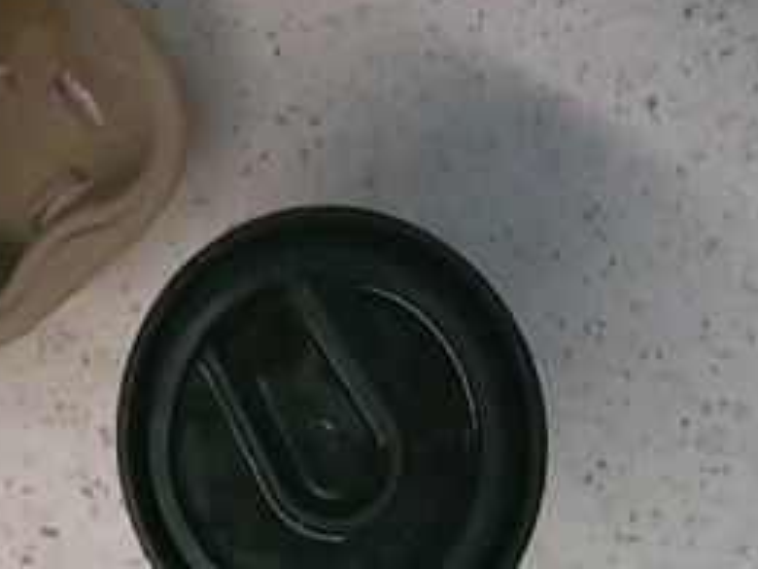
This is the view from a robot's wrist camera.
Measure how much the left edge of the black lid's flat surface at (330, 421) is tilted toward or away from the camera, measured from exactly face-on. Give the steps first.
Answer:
Normal (right, down, forward): x=0.00, y=0.01, z=-1.00
Result: Away by 2 degrees
